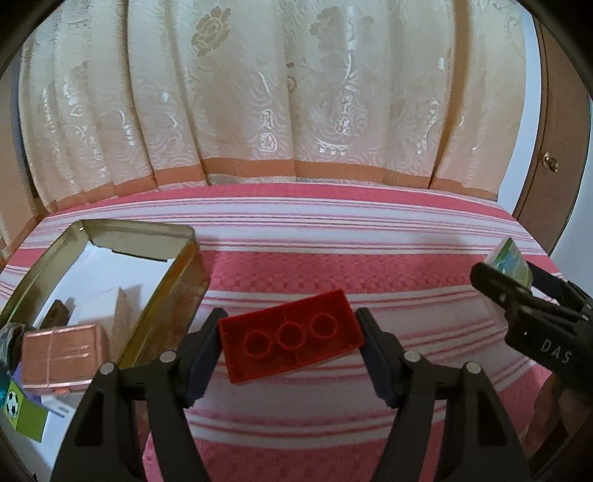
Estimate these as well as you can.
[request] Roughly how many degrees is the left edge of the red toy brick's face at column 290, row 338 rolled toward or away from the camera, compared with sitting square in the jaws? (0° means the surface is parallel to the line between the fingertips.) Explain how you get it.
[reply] Normal (right, down, forward): x=0.04, y=-0.58, z=-0.82
Line between the fingertips: x=1.00, y=0.01, z=0.04
Result: 0 degrees.
